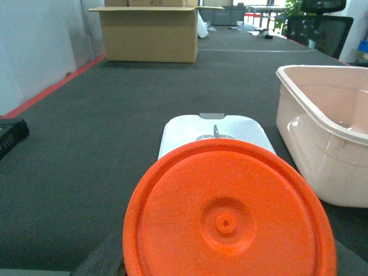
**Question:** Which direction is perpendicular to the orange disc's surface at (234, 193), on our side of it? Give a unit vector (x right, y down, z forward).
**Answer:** x=-0.02, y=-0.22, z=-0.98

